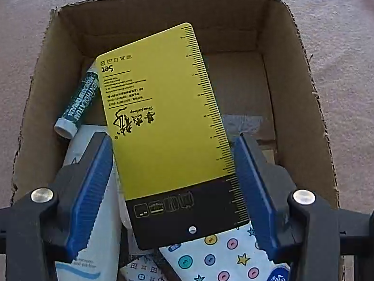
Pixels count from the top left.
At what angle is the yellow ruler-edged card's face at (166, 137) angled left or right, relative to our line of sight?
left by 9 degrees
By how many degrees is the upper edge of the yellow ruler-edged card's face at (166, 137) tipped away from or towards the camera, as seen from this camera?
away by 8 degrees
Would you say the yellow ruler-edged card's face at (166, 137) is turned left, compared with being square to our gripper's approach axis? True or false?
true
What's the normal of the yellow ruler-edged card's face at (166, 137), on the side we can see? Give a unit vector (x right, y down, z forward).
[-0.08, -0.13, -0.99]
